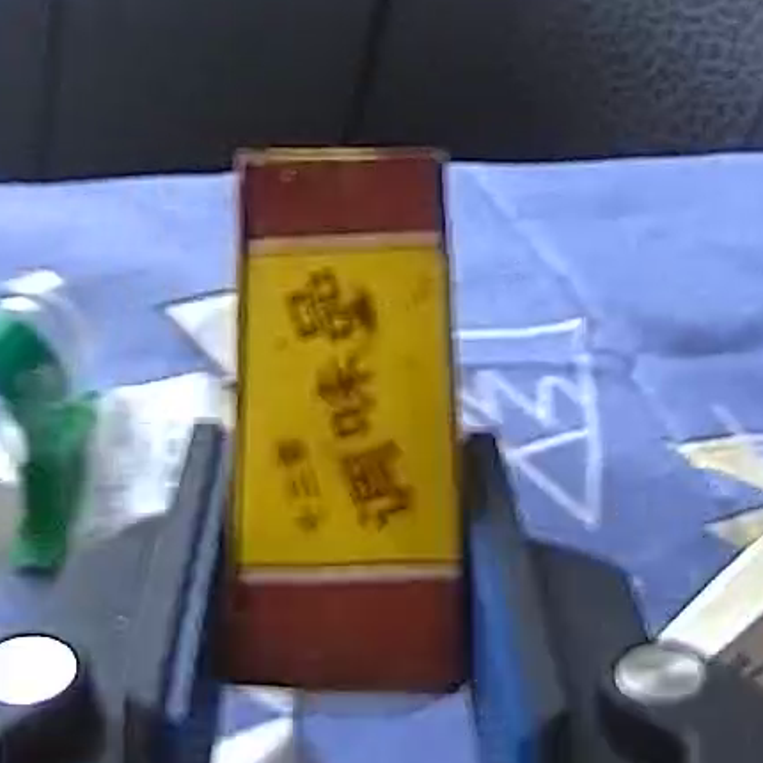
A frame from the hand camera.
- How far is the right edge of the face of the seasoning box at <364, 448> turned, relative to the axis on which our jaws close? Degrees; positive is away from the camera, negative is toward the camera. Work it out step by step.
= Normal (right, down, forward): [-0.03, -0.22, -0.97]
Line between the fingertips: [1.00, 0.00, 0.05]
Result: -5
